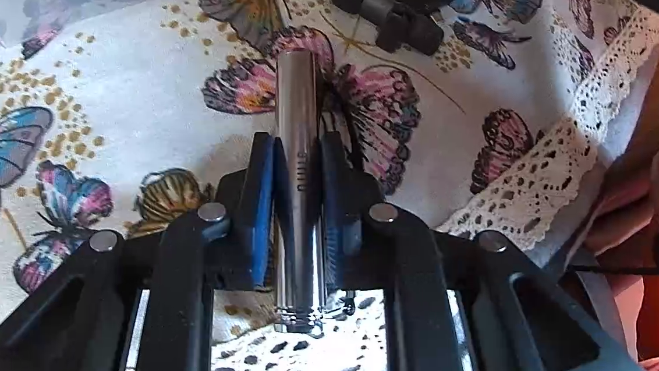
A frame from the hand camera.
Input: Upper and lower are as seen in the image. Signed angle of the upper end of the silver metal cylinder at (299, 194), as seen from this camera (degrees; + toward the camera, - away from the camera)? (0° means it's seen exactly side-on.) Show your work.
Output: Ends: upper (295, 50); lower (302, 334)
Axis, lower to upper (right, down, forward): (-0.07, -0.94, 0.34)
Result: -22
